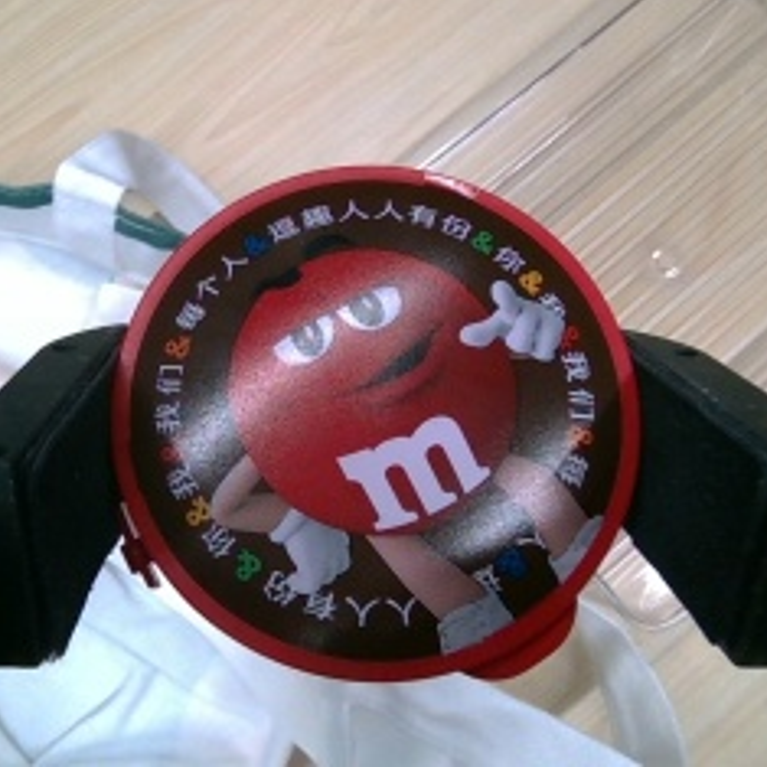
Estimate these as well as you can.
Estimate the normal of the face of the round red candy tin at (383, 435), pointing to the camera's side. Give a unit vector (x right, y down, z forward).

(0.07, -0.17, -0.98)

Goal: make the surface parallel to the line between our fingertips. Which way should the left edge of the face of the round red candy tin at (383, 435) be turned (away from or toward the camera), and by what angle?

turn it toward the camera by 1°

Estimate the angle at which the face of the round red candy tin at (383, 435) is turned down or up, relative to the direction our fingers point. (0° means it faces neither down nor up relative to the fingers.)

up by 28°

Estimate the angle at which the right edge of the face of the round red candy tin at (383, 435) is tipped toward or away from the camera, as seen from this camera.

away by 4°

